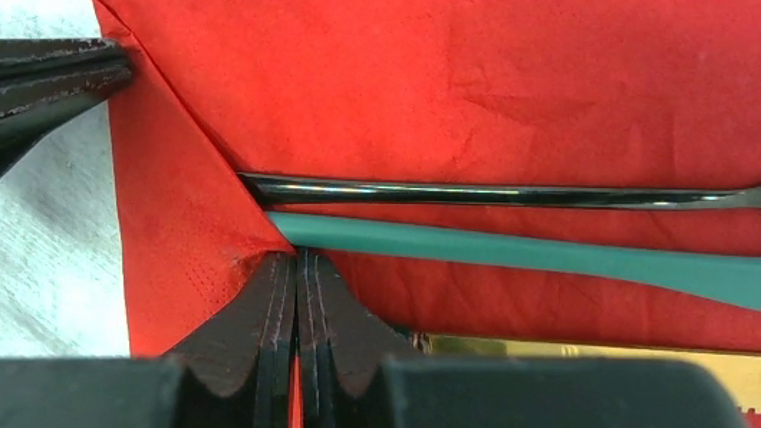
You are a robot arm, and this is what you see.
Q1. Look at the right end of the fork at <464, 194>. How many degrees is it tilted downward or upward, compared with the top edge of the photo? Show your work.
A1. Ends: right <747, 202>; left <238, 189>
Result: down by 1 degree

